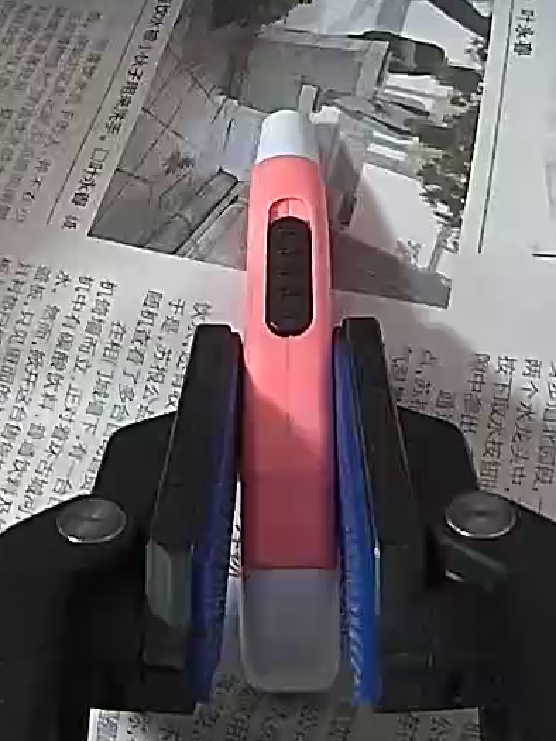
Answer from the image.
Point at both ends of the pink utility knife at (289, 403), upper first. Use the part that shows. (288, 110) and (291, 692)
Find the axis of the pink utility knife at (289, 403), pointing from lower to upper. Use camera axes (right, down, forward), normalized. [0.00, -0.94, 0.35]
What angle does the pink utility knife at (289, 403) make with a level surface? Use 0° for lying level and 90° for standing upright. 2°.
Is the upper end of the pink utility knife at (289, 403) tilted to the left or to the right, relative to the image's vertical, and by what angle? 0°.
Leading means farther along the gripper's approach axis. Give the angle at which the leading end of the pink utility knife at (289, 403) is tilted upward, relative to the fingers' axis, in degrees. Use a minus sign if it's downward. 39
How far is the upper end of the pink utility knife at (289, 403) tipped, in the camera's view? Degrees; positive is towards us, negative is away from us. -21
